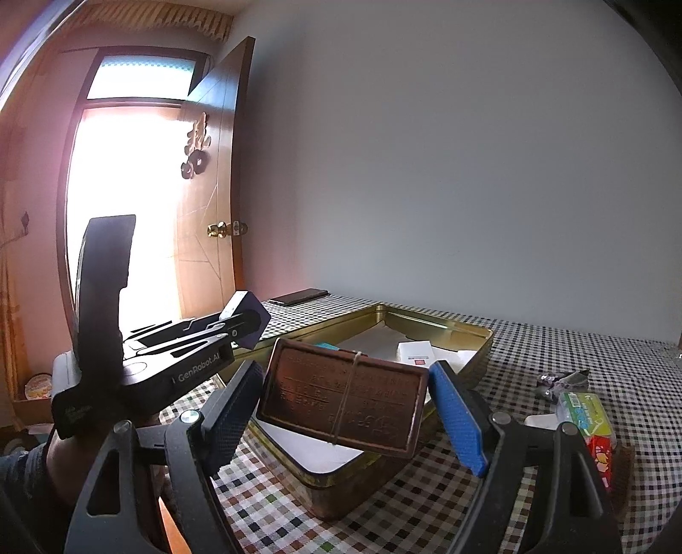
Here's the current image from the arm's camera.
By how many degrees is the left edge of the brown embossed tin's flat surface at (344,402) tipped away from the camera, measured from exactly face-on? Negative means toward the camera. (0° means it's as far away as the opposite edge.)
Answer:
3
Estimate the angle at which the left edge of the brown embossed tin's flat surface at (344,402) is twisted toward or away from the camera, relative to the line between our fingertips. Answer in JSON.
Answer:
{"direction": "away", "degrees": 4}
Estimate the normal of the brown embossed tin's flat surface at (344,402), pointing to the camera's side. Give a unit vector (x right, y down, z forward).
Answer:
[-0.07, -0.55, -0.83]
